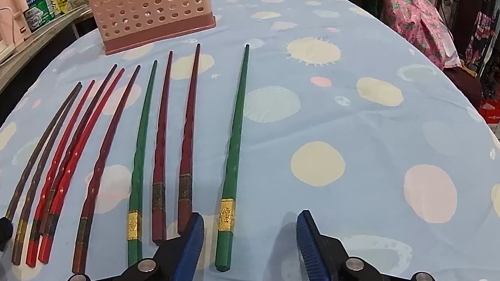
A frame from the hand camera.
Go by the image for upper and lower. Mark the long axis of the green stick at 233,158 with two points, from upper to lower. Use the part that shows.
247,44 and 222,271
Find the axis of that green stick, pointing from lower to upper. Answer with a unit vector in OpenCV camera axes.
x=0.04, y=-0.72, z=0.69
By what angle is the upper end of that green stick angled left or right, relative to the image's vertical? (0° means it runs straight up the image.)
6 degrees right
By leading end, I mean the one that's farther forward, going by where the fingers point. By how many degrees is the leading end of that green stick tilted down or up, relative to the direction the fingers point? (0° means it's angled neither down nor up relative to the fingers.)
35 degrees up
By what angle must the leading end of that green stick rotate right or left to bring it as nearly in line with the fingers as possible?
turn it 3 degrees left
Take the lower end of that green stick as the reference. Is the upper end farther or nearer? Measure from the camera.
farther
